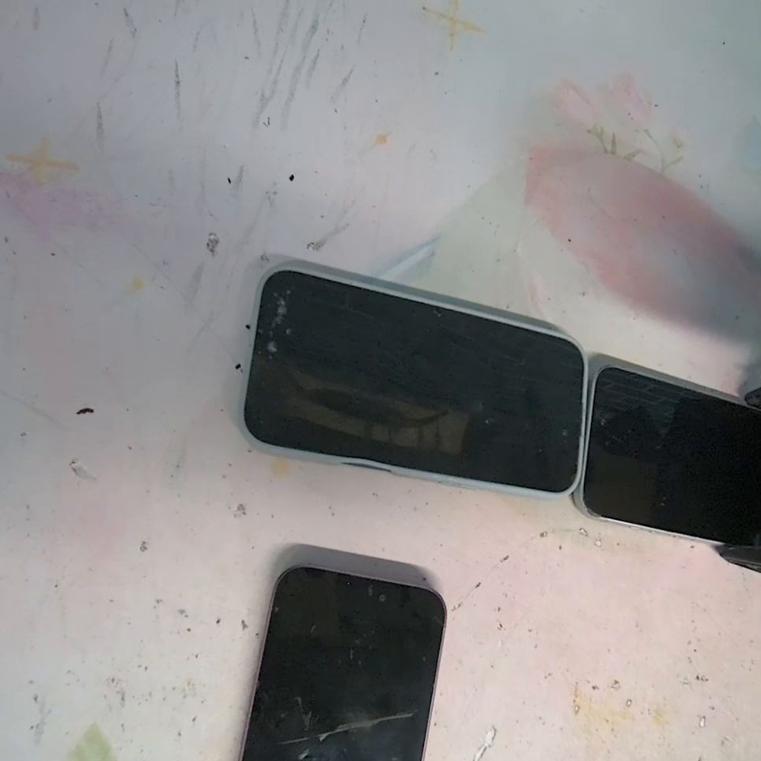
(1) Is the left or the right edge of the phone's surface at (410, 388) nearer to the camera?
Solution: Left
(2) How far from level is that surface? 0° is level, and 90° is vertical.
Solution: 0°
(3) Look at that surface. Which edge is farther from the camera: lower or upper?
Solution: Upper
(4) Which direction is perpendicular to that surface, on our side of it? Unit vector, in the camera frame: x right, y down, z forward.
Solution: (0.14, -0.32, -0.94)
